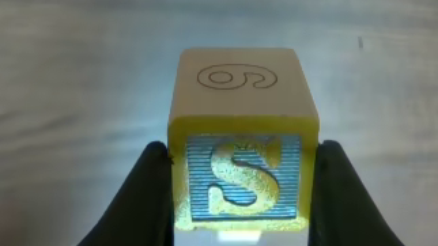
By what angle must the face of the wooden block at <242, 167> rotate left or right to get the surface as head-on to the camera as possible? turn it 3° left
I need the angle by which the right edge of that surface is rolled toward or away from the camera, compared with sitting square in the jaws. 2° away
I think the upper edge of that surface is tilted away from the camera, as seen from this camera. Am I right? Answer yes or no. no
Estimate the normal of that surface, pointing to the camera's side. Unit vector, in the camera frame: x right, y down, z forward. [0.00, 0.53, -0.85]
